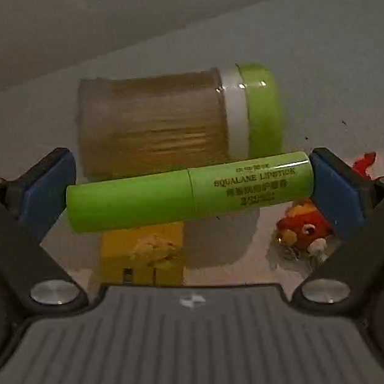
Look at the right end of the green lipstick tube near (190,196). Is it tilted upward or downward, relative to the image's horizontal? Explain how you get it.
Ends: right (313,170); left (65,214)
Result: up
